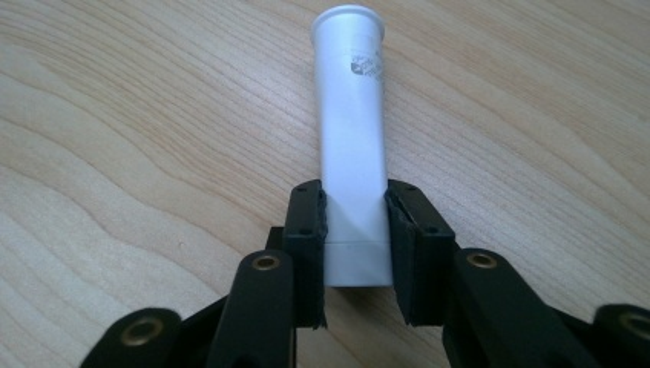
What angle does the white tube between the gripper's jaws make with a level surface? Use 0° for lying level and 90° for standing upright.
9°.
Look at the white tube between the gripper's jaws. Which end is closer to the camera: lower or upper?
Lower.
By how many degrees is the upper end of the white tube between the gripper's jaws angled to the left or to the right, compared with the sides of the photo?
3° left.
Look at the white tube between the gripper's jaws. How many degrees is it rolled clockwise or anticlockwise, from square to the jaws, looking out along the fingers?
2° anticlockwise.
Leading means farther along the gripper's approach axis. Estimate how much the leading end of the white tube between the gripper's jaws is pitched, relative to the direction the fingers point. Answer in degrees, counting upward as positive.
64
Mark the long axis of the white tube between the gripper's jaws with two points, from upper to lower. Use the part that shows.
<345, 5> and <359, 286>
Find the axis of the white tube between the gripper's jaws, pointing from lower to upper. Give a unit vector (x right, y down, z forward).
x=-0.03, y=-0.99, z=0.16
